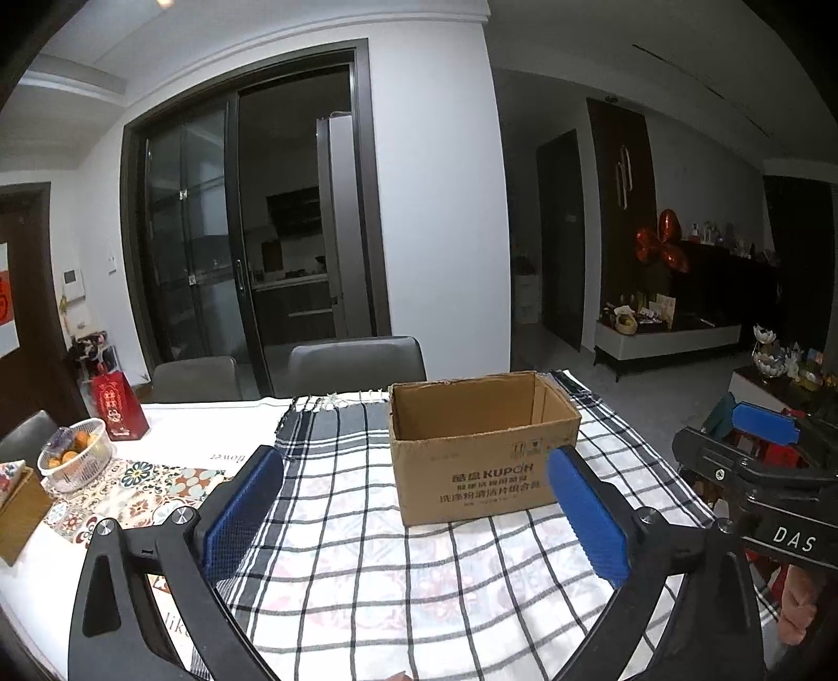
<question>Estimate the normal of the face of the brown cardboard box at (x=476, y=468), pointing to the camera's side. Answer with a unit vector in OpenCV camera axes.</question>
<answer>x=0.06, y=0.32, z=-0.94</answer>
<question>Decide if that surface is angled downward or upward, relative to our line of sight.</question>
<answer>down</answer>
